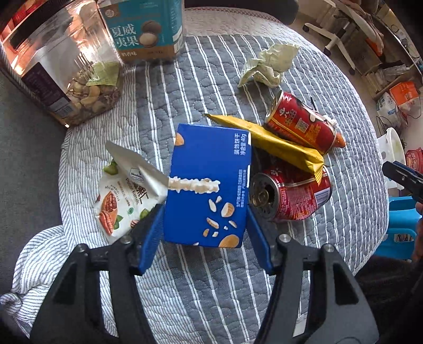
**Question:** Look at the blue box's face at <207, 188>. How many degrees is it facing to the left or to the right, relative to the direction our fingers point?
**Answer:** Left by 2 degrees

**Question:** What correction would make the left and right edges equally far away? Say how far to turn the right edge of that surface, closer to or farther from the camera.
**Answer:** 0 degrees

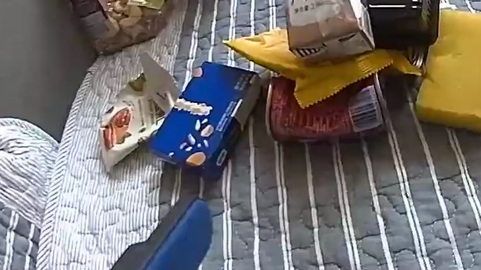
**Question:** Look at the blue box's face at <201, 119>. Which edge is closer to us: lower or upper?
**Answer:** Lower

